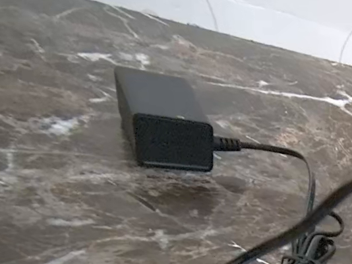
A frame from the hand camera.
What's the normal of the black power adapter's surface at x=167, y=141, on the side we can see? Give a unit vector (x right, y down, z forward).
(0.11, 0.39, -0.91)

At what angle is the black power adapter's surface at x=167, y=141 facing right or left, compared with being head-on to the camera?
Right by 6°

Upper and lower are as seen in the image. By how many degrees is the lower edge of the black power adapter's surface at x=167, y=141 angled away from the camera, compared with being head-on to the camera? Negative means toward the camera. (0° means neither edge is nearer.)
24

